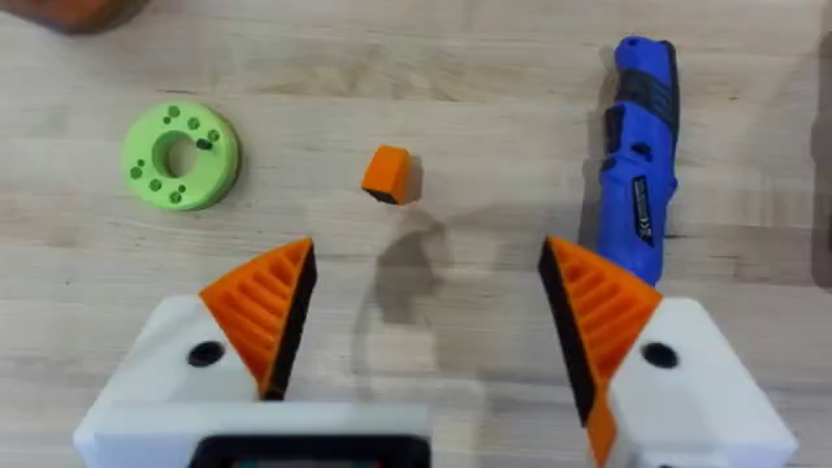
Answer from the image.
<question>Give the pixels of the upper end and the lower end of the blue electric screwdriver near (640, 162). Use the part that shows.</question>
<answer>(653, 35) and (628, 281)</answer>
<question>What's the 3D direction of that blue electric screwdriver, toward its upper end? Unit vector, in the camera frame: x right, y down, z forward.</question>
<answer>x=0.15, y=-0.98, z=0.09</answer>
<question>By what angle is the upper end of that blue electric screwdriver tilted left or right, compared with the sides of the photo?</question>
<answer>Right by 6 degrees</answer>
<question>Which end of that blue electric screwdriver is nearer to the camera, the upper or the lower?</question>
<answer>Lower</answer>
